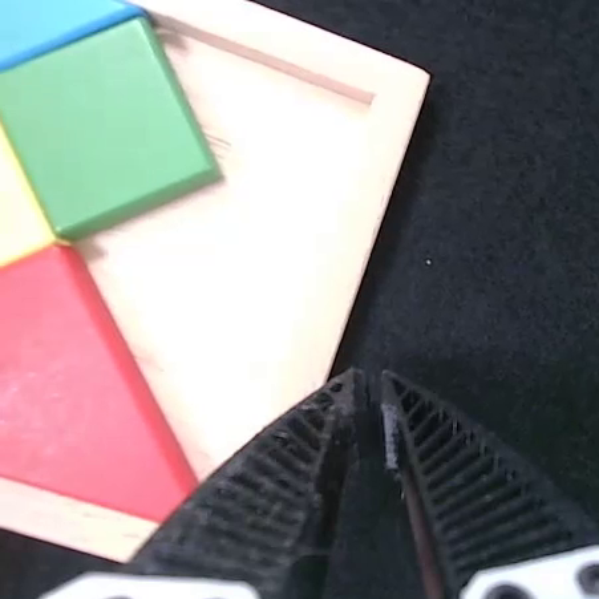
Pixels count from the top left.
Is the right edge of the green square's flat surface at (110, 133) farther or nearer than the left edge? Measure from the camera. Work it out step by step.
Normal (right, down, forward): [-0.09, -0.04, -0.99]
Result: nearer
